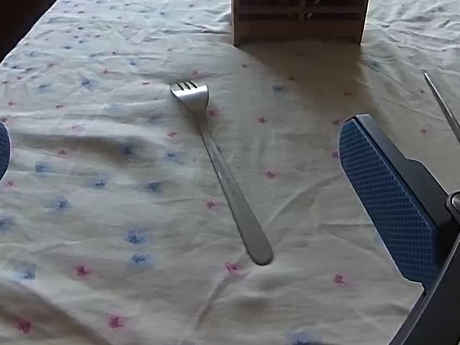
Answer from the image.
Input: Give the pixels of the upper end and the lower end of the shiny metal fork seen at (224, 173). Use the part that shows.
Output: (182, 80) and (265, 265)
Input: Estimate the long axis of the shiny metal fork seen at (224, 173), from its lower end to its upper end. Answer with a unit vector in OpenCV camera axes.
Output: (-0.33, -0.72, 0.62)
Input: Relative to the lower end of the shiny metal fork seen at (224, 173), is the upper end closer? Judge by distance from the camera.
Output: no
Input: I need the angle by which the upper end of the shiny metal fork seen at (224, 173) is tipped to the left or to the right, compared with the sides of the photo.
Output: 24° left
